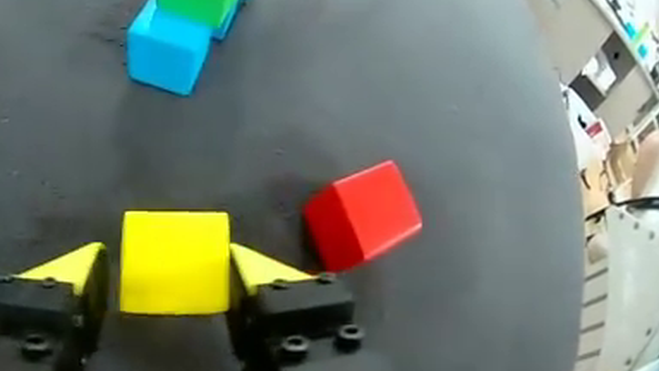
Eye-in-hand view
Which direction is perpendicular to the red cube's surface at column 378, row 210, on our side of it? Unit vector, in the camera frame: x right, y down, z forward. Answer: [0.41, -0.37, -0.83]
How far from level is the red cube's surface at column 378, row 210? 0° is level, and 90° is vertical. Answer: 2°
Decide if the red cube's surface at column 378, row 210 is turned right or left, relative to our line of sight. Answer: Right
